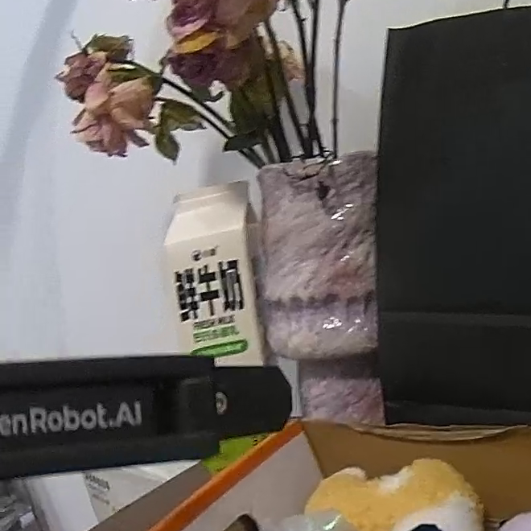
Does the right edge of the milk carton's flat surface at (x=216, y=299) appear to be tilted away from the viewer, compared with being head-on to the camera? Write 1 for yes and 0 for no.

0

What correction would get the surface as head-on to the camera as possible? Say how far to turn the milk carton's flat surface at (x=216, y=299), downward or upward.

Turn it up by 8°.

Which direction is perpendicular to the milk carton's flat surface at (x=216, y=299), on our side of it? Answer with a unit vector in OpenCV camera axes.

x=-0.17, y=0.08, z=-0.98

